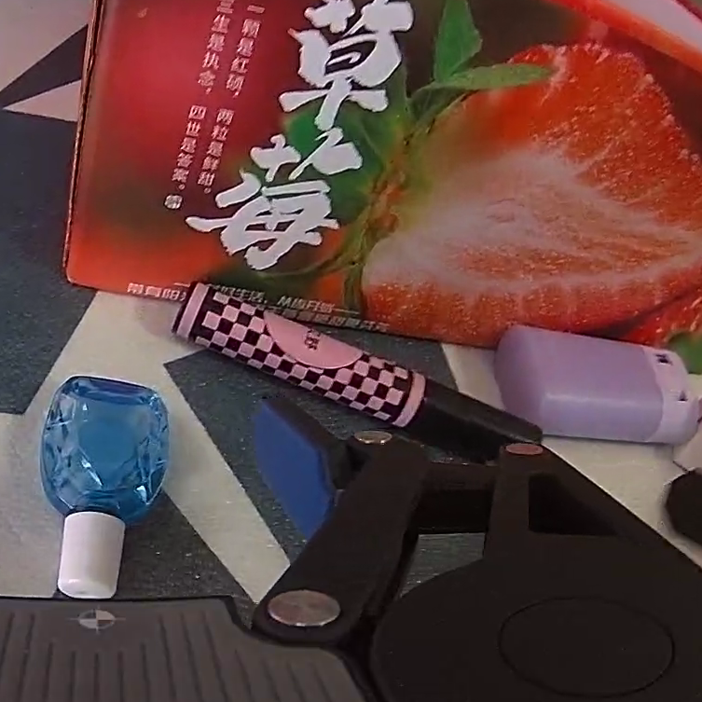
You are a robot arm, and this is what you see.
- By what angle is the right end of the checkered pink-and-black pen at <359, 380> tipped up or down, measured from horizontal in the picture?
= 23° down
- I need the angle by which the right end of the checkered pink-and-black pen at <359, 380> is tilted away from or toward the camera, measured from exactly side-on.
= 13° away
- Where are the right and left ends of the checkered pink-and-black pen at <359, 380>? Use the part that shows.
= <534, 452> and <181, 305>
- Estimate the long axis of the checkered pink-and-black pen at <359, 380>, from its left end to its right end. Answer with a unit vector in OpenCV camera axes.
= x=0.91, y=0.38, z=0.19
